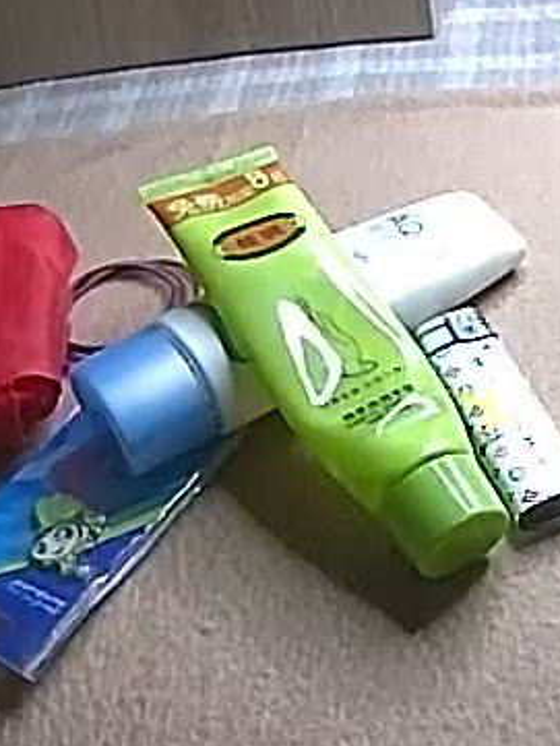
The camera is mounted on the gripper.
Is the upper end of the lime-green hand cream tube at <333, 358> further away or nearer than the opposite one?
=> Further away
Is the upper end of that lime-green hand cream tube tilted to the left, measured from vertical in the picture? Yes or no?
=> Yes
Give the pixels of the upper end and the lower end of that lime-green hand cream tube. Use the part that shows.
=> <189, 154> and <479, 563>
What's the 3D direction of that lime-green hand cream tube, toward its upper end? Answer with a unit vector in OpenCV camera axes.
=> x=-0.45, y=-0.66, z=0.60
